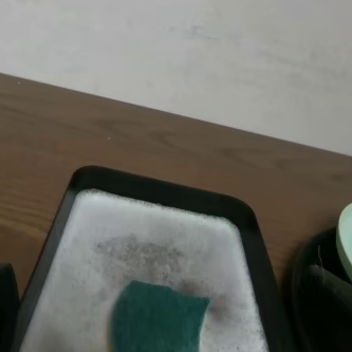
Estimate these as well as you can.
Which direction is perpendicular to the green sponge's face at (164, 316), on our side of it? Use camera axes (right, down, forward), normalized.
[0.30, -0.78, -0.55]
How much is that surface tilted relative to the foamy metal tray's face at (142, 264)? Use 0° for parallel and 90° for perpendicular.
2 degrees.
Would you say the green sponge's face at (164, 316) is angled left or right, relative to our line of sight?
Right.
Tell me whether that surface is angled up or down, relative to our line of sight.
Up.
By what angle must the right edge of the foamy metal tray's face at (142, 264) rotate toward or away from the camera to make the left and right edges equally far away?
Turn it toward the camera by 16 degrees.
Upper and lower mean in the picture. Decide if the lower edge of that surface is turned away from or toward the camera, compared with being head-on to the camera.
Toward the camera.
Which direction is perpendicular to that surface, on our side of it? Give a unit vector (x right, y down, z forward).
[0.27, -0.80, -0.54]
